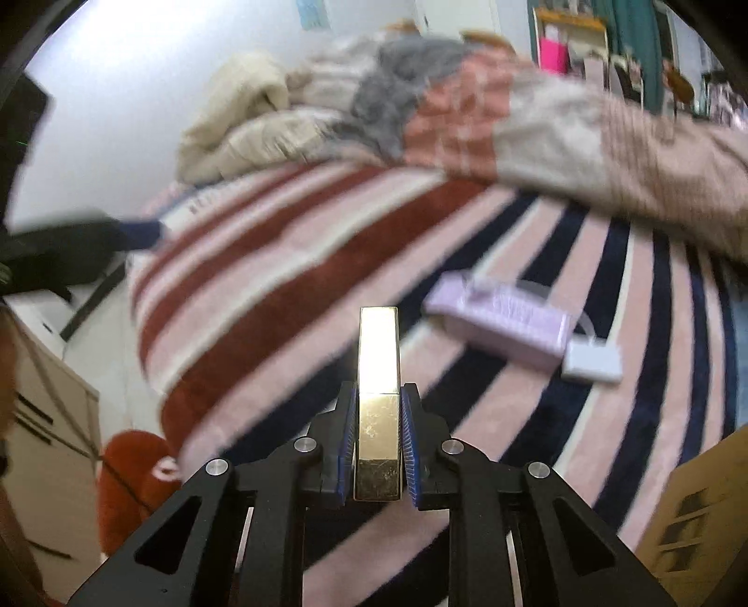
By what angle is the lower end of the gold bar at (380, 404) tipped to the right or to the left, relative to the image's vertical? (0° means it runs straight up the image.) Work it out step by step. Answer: Ends: lower (378, 501); upper (380, 306)
Result: 0 degrees
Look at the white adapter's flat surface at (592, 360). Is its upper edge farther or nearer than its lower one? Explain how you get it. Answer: Normal (right, down, forward): x=-0.16, y=-0.59, z=-0.79
Result: Farther
